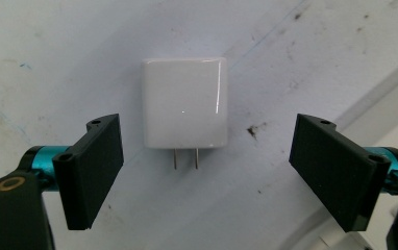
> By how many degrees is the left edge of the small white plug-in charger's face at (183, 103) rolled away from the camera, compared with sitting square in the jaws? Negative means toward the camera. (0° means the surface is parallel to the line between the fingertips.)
1
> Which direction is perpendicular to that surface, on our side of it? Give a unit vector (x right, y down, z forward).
(0.04, 0.11, -0.99)
